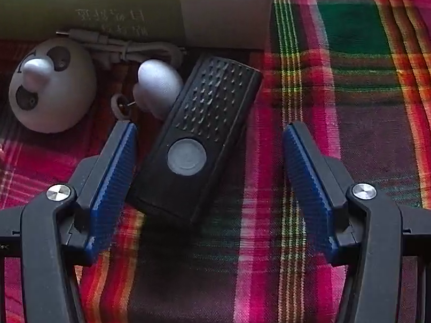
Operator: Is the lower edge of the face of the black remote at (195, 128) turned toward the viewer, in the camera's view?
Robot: Yes
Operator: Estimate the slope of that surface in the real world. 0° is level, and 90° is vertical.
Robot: 1°
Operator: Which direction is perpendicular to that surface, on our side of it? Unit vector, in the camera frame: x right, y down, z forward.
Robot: x=-0.04, y=-0.32, z=-0.95
